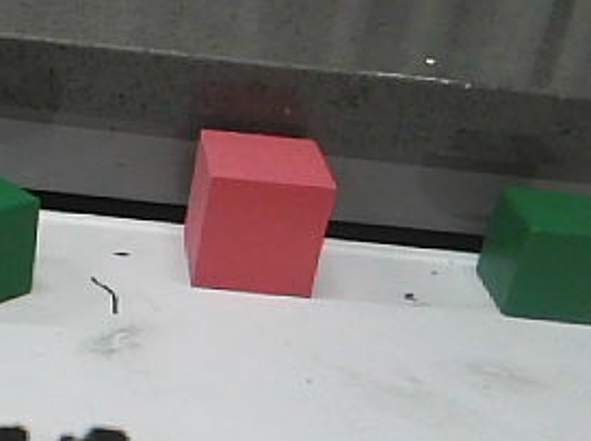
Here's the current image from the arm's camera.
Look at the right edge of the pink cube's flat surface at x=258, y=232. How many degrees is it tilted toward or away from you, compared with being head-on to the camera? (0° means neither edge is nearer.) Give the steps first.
Normal (right, down, forward): x=0.13, y=0.44, z=-0.89
Result: away by 6°
